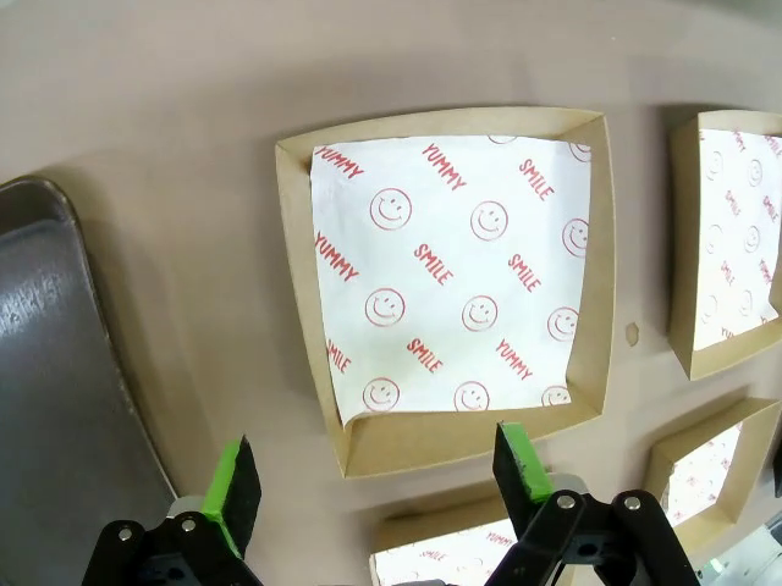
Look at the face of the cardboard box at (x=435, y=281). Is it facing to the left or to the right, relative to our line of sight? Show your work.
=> Normal (right, down, forward): [0.12, 0.30, -0.95]
Result: To the right
